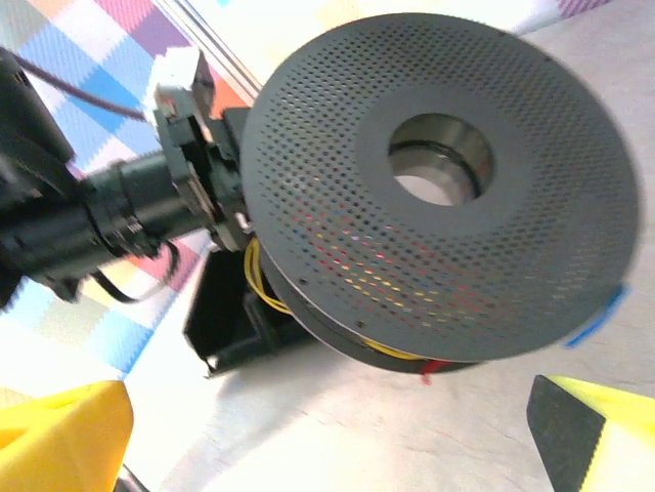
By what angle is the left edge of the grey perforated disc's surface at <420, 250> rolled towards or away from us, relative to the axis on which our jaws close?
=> towards us by 1°
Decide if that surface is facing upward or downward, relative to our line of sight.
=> upward
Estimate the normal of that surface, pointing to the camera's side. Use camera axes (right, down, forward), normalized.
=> [0.02, -0.37, -0.93]
